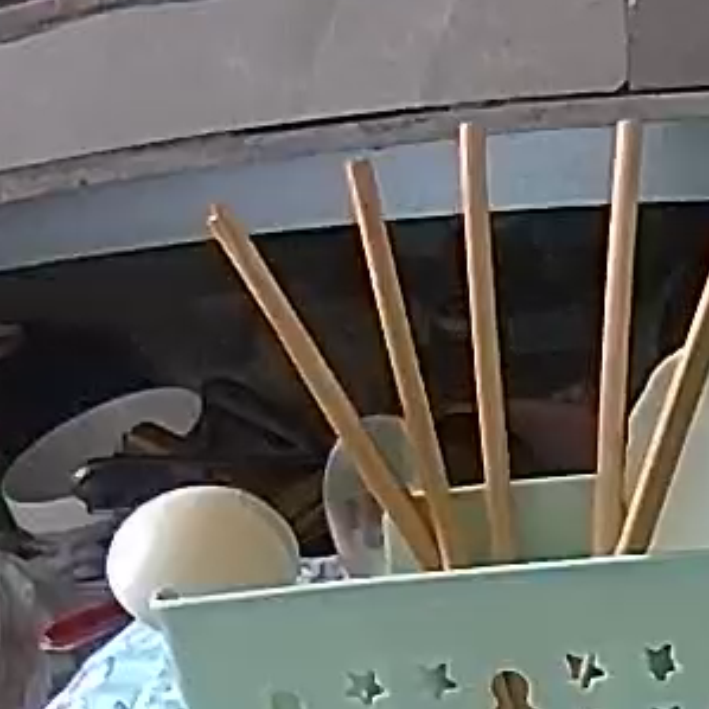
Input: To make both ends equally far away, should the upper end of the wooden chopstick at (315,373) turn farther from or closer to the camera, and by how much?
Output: turn it 3 degrees closer to the camera
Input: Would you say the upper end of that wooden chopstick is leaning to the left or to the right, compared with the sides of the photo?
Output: to the left
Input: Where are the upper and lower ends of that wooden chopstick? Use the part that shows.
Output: (215,203) and (420,540)
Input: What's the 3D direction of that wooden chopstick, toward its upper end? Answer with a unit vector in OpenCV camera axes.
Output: (-0.54, -0.84, 0.05)
